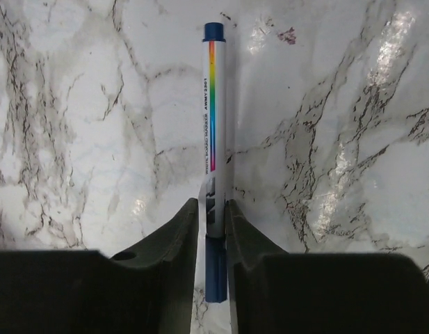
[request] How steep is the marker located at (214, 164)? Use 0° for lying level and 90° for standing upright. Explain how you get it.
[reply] Ends: upper (214, 22); lower (214, 302)
Axis, lower to upper (right, down, forward): [0.00, -0.98, -0.17]
Up: [-0.25, 0.25, -0.93]
Result: 5 deg
